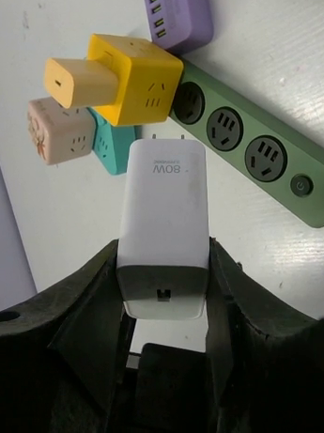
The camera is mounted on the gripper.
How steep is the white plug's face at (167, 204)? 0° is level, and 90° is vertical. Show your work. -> Normal (right, down, forward): (-0.02, -0.60, -0.80)
Up: (-0.71, 0.23, -0.66)
Result: 66 degrees
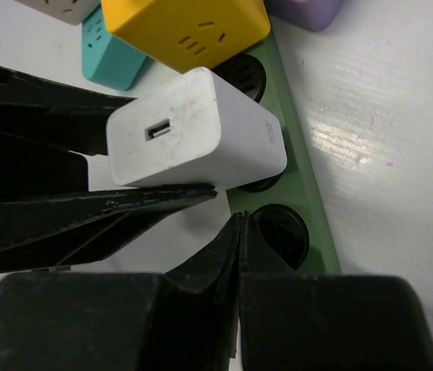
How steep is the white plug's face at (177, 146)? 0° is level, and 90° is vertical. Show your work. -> Normal (right, down, forward): (-0.54, -0.06, -0.84)
Up: (-0.55, -0.05, -0.84)
Result: 1 degree
